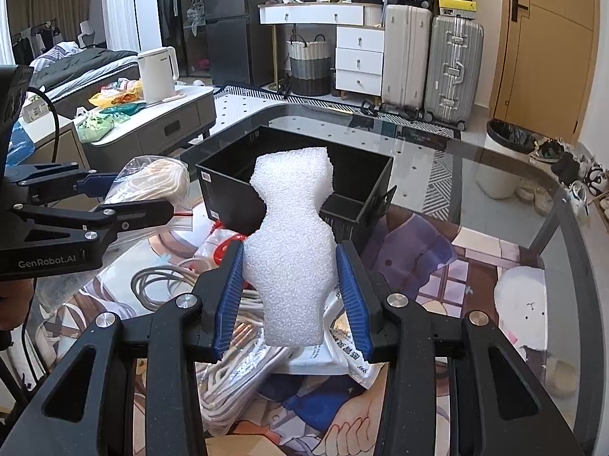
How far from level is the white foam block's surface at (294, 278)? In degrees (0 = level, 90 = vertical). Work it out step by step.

Normal (right, down, forward): (-0.15, -0.32, -0.93)
Up: (0.02, -0.73, -0.69)
Result: 29 degrees

